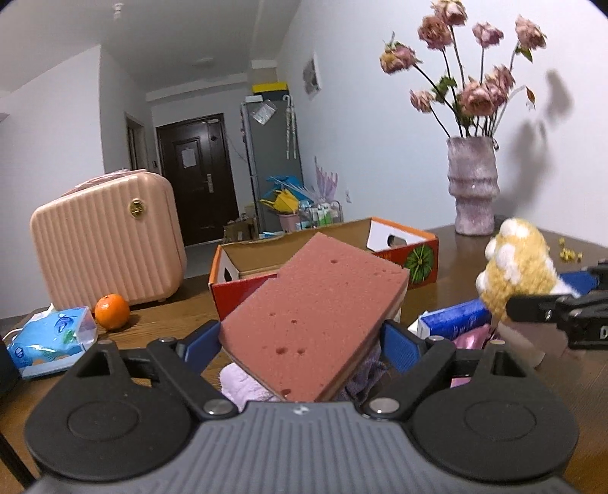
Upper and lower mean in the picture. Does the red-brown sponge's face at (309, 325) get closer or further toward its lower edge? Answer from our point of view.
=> Closer.
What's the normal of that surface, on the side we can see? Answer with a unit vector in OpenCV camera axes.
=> x=-0.09, y=-0.73, z=-0.68
